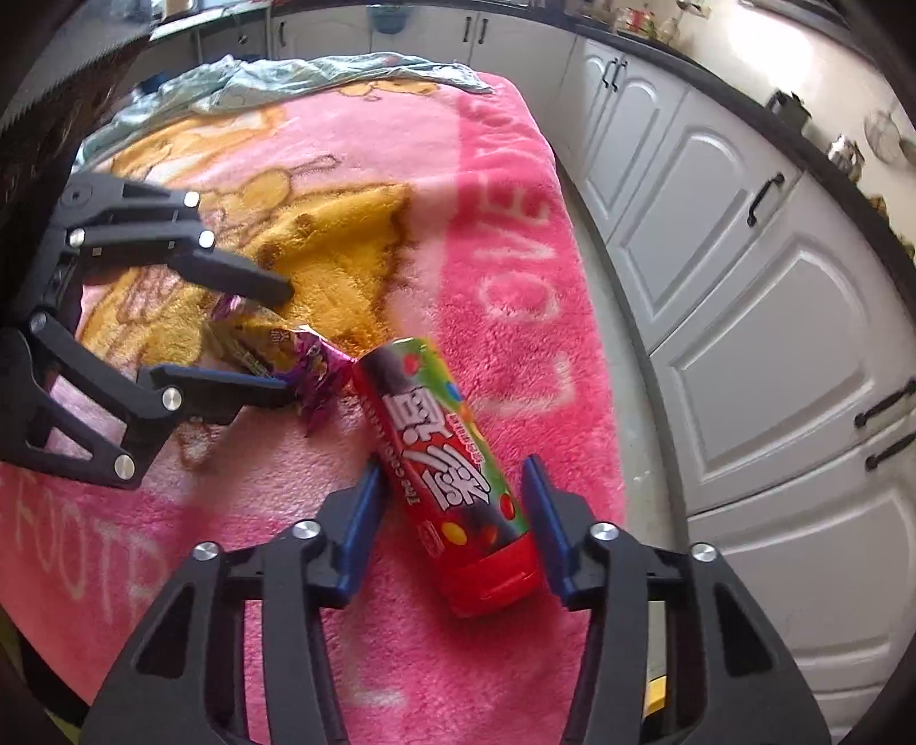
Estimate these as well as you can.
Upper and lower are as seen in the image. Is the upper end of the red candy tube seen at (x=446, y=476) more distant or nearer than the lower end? More distant.
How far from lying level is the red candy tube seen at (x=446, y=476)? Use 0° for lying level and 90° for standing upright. 1 degree.
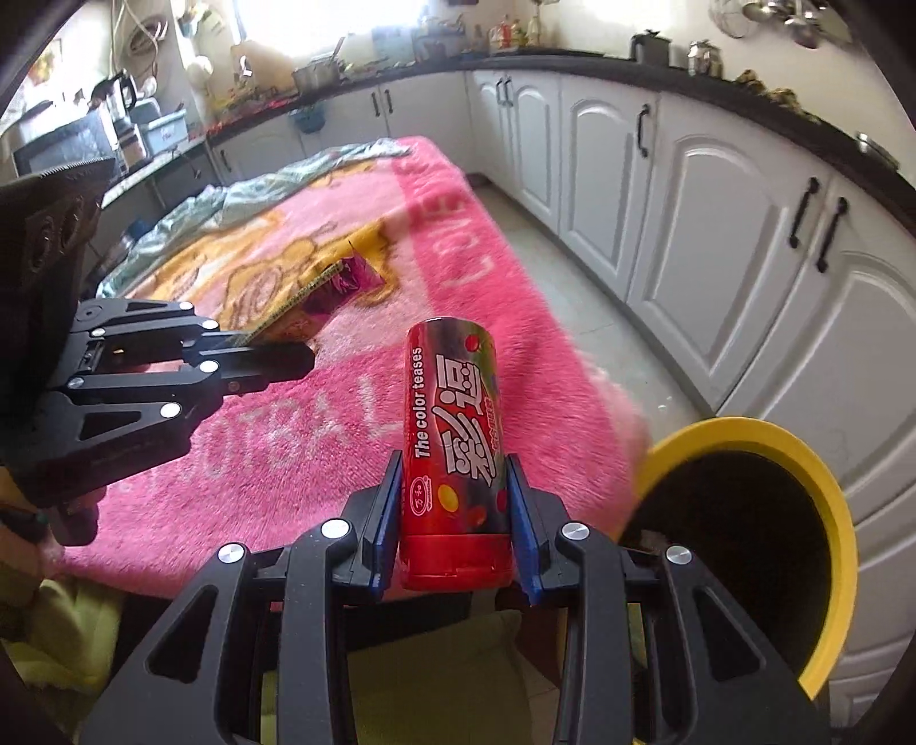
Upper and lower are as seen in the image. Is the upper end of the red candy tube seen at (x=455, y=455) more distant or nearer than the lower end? More distant.
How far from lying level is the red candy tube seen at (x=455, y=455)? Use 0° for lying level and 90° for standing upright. 9 degrees.
